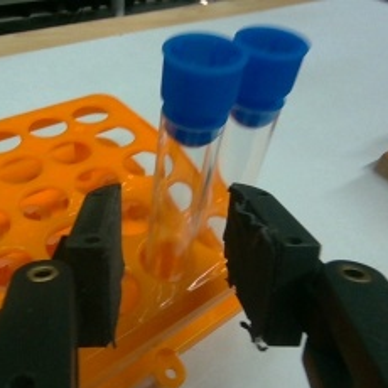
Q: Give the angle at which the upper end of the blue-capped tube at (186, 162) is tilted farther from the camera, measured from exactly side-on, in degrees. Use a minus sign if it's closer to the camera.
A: -48
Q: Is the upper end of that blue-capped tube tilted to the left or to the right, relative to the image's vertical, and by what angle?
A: Right by 8 degrees.
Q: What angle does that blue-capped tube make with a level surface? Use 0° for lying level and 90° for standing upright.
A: 86 degrees.
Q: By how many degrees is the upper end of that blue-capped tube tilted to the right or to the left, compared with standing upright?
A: Left by 2 degrees.
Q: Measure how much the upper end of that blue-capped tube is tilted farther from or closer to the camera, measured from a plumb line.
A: Closer by 4 degrees.
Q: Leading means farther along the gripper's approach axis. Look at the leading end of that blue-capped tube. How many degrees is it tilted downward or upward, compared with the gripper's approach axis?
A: Down by 59 degrees.
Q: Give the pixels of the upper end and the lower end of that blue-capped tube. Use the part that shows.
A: (205, 33) and (168, 281)
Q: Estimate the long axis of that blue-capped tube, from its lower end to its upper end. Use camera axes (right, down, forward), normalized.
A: (0.12, -0.68, -0.73)
